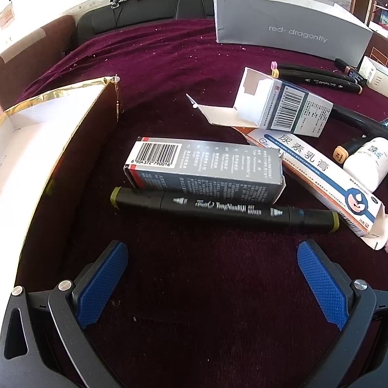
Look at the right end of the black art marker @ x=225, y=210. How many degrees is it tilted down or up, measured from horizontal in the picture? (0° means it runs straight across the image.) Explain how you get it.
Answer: Ends: right x=339, y=222; left x=110, y=193
Result: down by 7 degrees
